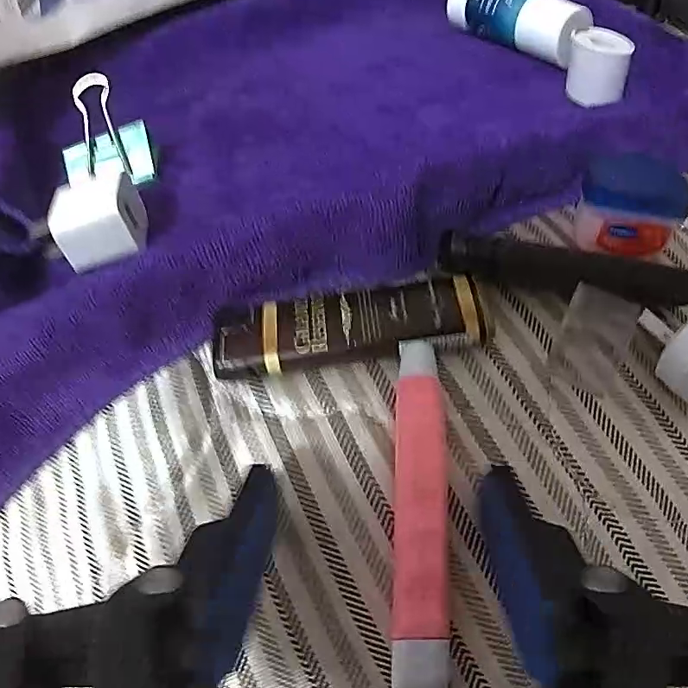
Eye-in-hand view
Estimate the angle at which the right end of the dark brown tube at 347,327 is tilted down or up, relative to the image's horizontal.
Up by 10 deg
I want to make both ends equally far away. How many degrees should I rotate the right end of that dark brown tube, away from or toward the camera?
Turn it away from the camera by 2 deg
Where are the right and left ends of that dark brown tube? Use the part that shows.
484,303 and 211,351
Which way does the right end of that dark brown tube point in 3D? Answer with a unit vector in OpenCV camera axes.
[0.98, -0.17, -0.05]
